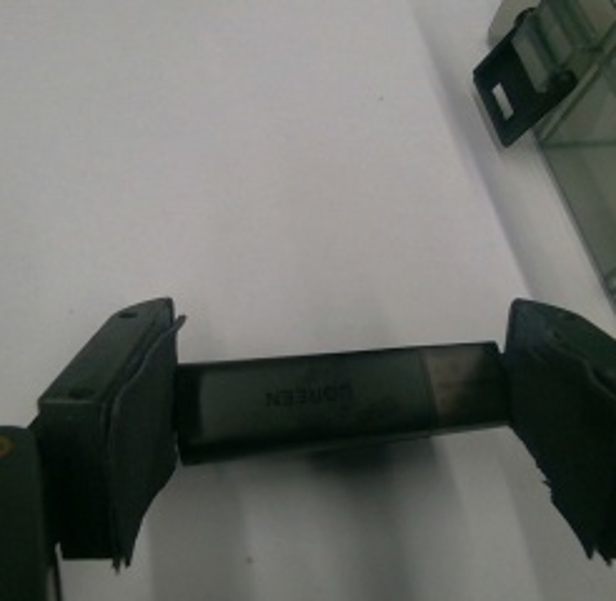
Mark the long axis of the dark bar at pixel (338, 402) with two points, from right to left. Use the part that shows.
(505, 383) and (176, 419)
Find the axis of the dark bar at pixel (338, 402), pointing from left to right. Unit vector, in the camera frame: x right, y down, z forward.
x=0.98, y=-0.08, z=0.16
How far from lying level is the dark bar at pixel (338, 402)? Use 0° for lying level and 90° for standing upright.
2°
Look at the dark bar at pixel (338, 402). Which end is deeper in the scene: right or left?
The right end
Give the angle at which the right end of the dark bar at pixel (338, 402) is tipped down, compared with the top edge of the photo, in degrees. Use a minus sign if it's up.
-6
